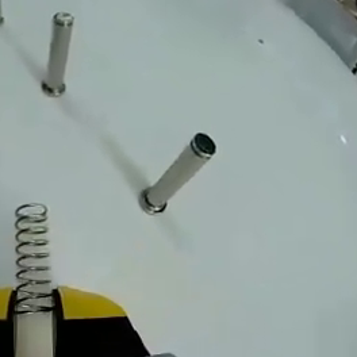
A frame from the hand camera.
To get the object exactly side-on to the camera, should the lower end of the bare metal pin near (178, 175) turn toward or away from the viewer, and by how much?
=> turn it toward the viewer by 49°
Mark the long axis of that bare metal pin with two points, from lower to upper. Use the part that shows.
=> (143, 209) and (210, 138)
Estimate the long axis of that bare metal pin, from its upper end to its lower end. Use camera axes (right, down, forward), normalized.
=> x=-0.49, y=0.47, z=0.74
